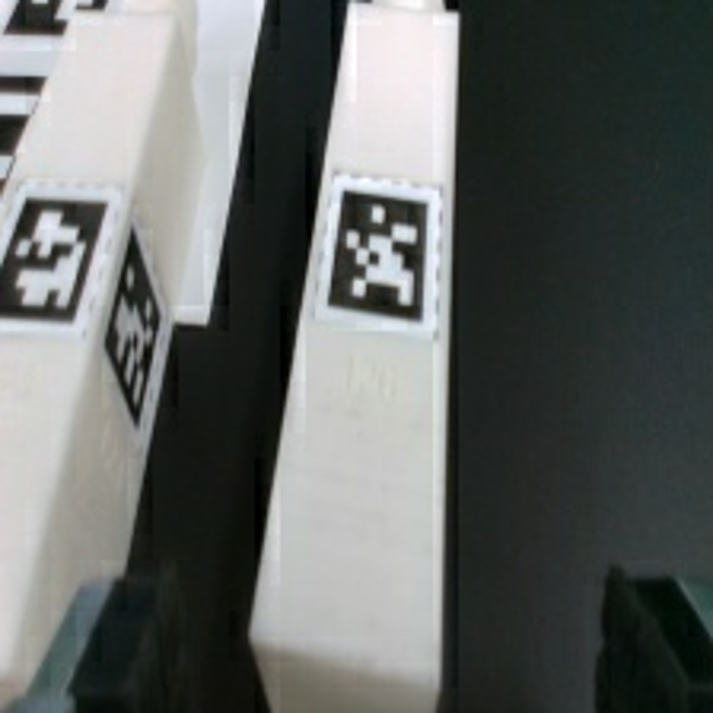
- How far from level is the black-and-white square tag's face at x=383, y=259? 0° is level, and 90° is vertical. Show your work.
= Normal (right, down, forward): [-0.01, -0.63, -0.78]
Up: [-0.02, -0.60, -0.80]
Result: 2 deg.
